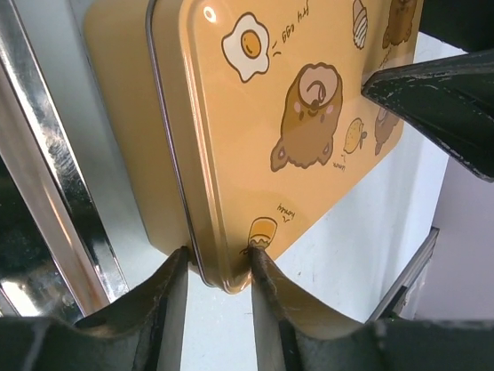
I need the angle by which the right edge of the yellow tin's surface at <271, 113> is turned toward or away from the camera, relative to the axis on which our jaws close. 46° away
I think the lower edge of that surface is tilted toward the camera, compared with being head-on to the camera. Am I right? no
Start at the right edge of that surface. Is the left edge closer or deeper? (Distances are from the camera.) closer
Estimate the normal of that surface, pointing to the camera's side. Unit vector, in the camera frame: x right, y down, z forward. (0.76, 0.26, -0.59)
